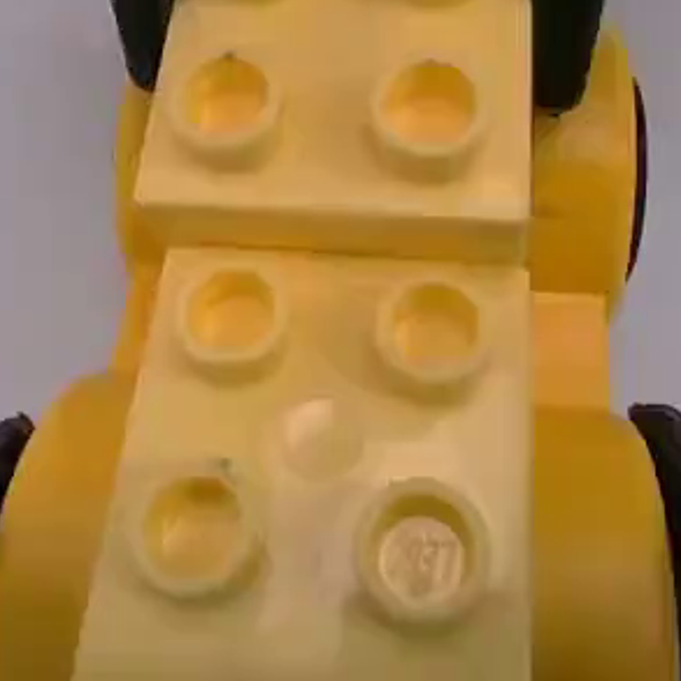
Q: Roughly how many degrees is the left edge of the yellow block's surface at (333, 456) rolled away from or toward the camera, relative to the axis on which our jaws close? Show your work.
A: Normal (right, down, forward): x=-0.03, y=-0.33, z=-0.94
Line between the fingertips: x=1.00, y=-0.01, z=0.01
Result: away from the camera by 2 degrees
